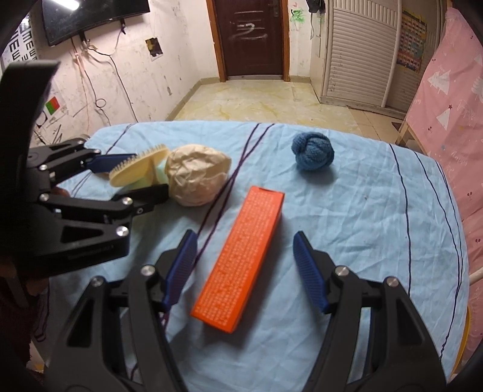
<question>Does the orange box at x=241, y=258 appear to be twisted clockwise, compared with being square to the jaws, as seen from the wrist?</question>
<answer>yes</answer>
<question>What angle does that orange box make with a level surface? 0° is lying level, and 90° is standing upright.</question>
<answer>0 degrees</answer>
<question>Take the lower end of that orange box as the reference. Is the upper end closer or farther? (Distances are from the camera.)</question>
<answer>farther</answer>
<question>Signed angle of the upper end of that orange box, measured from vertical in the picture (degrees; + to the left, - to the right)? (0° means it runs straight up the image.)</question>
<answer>-23</answer>
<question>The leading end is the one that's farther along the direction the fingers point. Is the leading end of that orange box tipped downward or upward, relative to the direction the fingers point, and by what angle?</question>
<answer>41 degrees upward</answer>
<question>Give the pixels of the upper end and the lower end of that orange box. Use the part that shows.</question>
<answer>x=269, y=187 and x=210, y=326</answer>
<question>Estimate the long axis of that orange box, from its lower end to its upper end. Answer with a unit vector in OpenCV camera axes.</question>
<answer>[0.37, -0.79, 0.49]</answer>
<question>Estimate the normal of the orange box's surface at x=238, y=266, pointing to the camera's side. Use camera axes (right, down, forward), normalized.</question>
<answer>[-0.12, -0.56, -0.82]</answer>
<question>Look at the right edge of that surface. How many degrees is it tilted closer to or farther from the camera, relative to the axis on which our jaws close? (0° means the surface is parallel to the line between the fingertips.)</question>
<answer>7 degrees closer to the camera</answer>
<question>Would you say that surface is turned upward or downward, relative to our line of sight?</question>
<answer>upward</answer>
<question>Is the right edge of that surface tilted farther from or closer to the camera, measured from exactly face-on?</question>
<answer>closer to the camera</answer>
